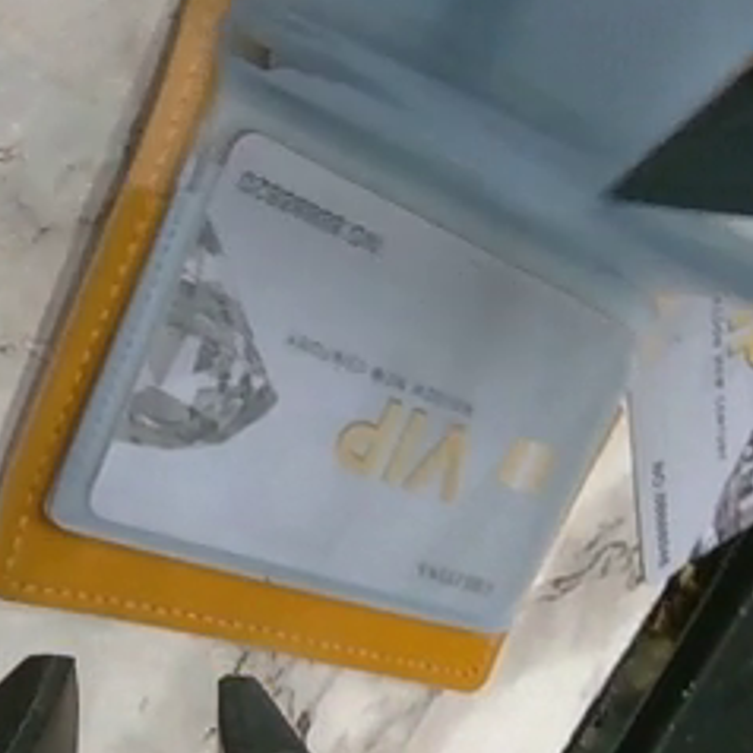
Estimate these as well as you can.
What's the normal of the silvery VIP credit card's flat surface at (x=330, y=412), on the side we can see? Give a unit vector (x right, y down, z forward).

x=0.58, y=0.29, z=-0.76

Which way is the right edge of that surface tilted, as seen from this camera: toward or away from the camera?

away

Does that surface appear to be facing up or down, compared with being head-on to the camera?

down

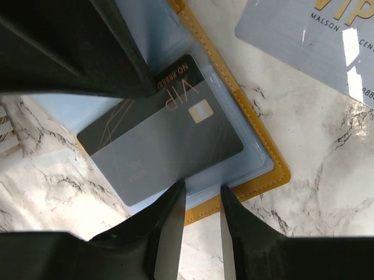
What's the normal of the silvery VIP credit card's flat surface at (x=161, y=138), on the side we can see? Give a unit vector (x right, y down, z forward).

x=-0.24, y=0.37, z=-0.90

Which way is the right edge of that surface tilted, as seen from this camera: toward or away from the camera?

toward

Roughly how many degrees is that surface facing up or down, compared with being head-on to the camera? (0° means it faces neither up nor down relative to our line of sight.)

down by 23°

